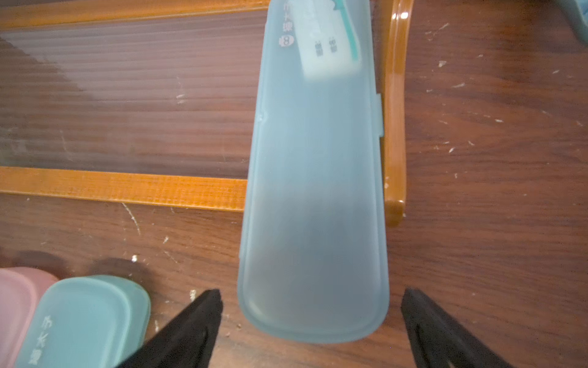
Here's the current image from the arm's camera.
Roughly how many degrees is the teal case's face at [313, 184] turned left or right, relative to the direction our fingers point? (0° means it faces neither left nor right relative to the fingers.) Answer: 13 degrees left
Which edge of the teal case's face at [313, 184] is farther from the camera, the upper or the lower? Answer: the upper edge
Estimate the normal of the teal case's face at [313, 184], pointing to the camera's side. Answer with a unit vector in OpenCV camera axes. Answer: [-0.20, -0.30, -0.93]
